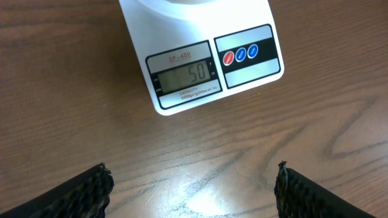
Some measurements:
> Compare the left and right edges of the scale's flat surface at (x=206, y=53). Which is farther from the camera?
the right edge
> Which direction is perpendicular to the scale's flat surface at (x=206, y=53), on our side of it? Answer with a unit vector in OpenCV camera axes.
[0.19, 0.09, -0.98]
